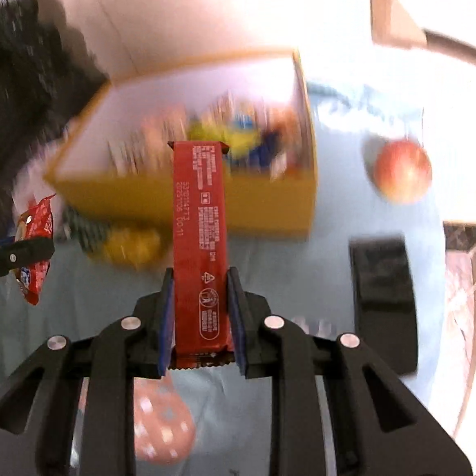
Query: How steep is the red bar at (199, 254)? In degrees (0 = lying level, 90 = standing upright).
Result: 19 deg
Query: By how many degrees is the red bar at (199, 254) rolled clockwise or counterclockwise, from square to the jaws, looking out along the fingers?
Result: counterclockwise by 2 deg
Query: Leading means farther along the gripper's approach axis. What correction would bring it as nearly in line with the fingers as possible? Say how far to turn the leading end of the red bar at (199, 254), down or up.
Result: turn it down by 63 deg
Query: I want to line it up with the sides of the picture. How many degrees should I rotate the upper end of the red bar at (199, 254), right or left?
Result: turn it right by 2 deg
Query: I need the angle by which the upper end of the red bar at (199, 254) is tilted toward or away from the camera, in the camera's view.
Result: away from the camera by 3 deg
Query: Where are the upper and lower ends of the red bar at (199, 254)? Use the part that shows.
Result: (196, 140) and (202, 367)
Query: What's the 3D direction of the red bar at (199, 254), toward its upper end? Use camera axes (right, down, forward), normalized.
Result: x=-0.05, y=-0.99, z=0.10
